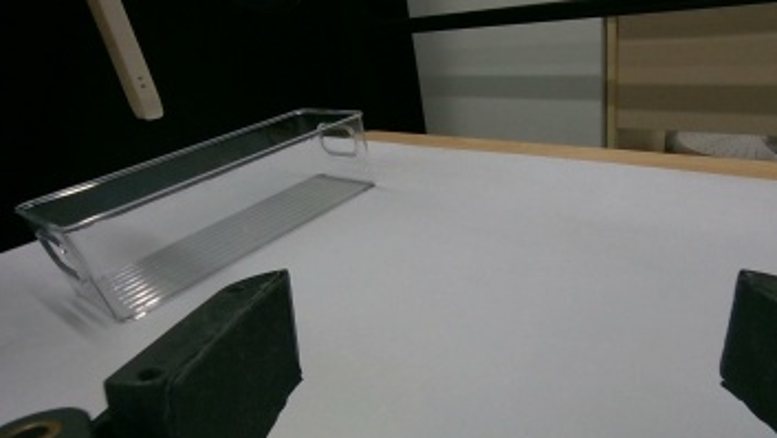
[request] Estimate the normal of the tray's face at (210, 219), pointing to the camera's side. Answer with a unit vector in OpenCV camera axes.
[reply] (0.73, 0.13, -0.67)
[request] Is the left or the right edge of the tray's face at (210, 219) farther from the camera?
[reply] Right.
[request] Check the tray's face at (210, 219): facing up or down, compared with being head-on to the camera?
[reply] Down.
